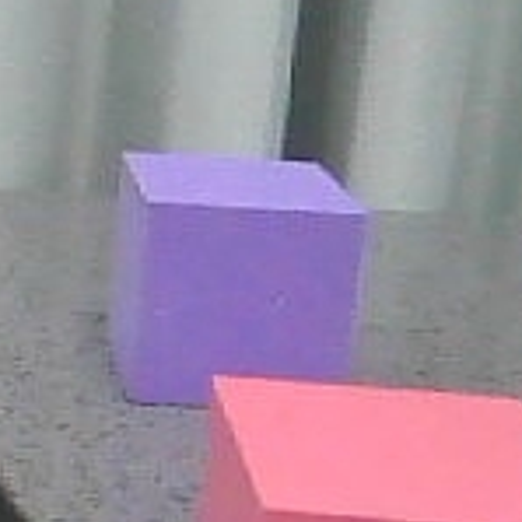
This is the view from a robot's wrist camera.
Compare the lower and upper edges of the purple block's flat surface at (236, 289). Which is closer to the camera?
the upper edge

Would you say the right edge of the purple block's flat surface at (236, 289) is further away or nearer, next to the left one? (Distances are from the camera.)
further away

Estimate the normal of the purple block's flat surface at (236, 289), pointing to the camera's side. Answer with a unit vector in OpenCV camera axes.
[0.20, 0.30, -0.93]

